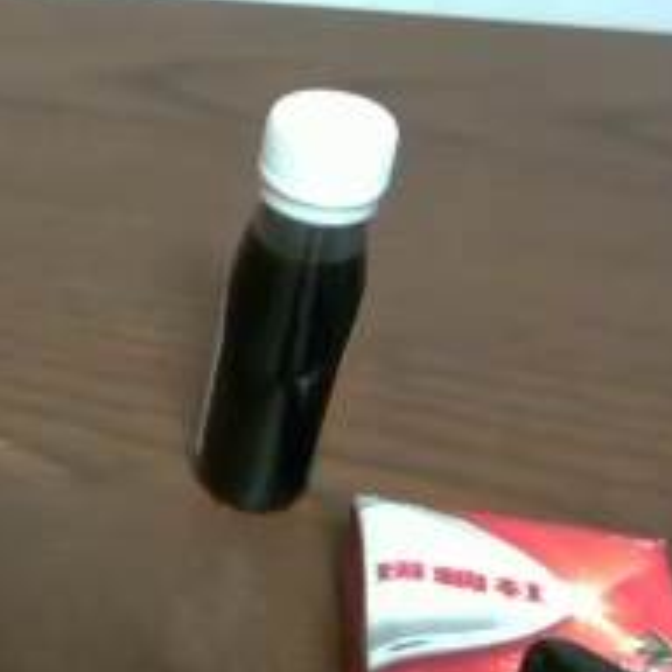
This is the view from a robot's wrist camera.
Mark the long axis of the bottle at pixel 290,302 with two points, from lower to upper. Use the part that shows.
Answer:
234,506 and 347,93
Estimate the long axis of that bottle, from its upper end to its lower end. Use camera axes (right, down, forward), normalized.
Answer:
(-0.23, 0.77, 0.59)
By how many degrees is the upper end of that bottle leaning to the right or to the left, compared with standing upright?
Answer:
right by 2 degrees
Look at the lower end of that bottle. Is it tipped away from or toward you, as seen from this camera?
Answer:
away
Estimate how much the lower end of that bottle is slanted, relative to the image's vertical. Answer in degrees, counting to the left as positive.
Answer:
15
